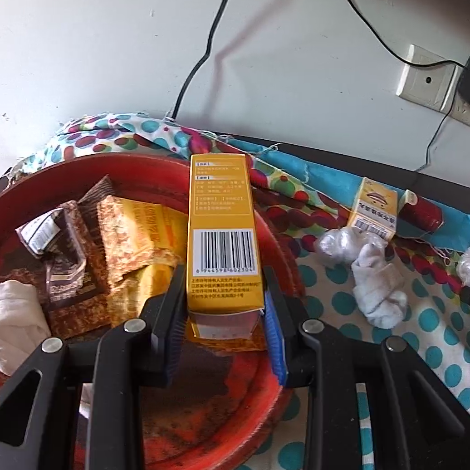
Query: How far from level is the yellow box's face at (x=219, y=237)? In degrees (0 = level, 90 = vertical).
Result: 12 degrees
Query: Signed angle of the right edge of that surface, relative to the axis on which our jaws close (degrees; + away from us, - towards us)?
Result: -2
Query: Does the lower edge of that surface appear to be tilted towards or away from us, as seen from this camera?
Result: Towards
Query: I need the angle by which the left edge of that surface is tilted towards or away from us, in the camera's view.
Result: Away by 3 degrees
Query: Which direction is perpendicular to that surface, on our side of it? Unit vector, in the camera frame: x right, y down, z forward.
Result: [0.01, -0.48, -0.88]
